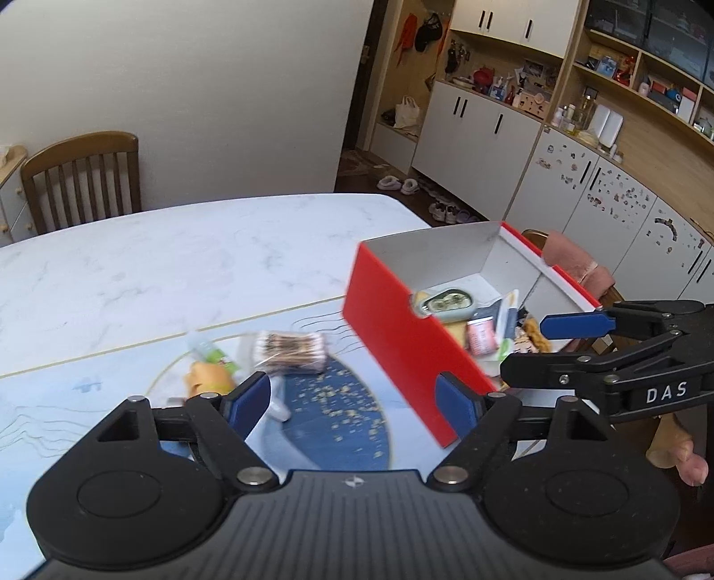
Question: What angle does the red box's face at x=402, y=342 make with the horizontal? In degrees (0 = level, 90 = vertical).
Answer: 90°.

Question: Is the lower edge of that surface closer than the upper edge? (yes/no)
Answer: No.

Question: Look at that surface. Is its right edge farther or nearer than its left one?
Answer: Nearer.

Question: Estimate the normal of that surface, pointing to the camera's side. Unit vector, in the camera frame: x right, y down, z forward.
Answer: x=-0.83, y=0.22, z=-0.51

